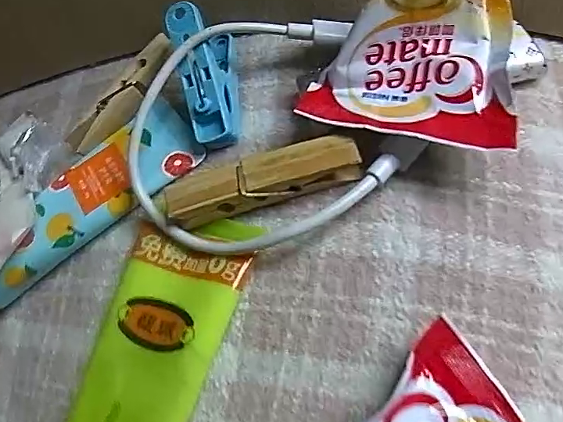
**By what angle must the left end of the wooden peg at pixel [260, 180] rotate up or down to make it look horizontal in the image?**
turn it 16 deg up

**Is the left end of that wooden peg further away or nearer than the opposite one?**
further away

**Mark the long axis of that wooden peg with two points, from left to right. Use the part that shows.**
[160, 213] and [361, 154]

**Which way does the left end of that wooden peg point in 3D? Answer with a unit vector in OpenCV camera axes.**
[-0.95, 0.27, 0.17]

